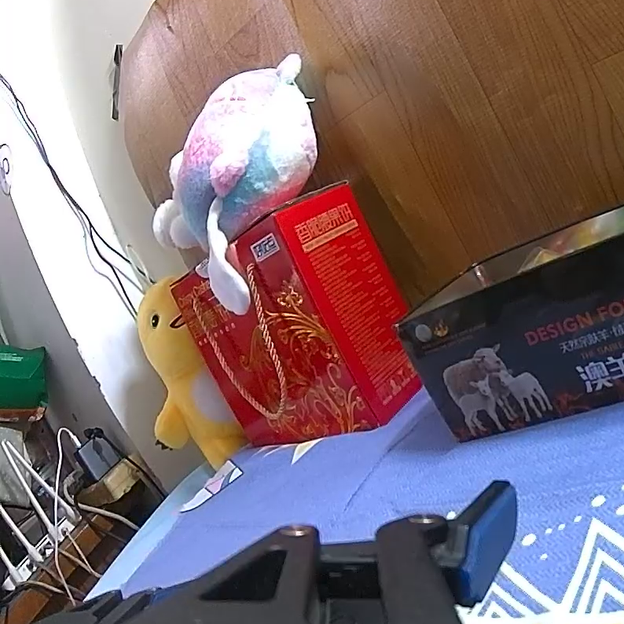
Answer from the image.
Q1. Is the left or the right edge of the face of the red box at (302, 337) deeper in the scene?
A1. left

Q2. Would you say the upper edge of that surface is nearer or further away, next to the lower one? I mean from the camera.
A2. nearer

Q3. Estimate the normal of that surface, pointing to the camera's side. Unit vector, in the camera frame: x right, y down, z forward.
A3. x=-0.65, y=0.39, z=-0.66

